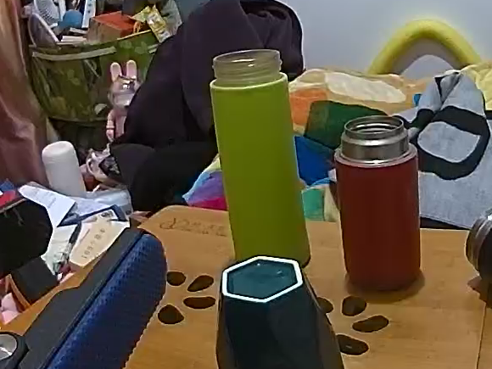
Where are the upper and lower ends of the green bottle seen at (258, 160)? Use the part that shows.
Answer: (242, 51) and (277, 268)
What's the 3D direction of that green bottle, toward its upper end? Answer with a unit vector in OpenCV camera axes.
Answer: x=-0.15, y=-0.92, z=-0.37
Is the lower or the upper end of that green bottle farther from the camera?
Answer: The lower end
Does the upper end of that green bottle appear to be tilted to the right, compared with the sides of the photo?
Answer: Nope
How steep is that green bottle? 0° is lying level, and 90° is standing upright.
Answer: 88°
